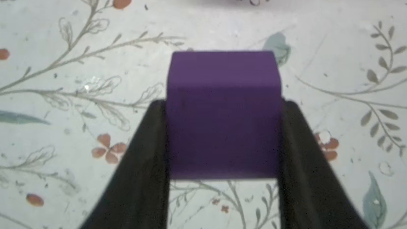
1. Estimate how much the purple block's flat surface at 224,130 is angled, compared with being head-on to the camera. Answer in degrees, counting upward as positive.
-33
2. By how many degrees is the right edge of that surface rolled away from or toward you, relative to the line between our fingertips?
1 degree away from me
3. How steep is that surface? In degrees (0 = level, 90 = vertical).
8 degrees
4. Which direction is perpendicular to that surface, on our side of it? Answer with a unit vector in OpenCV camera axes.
x=-0.03, y=0.52, z=-0.86
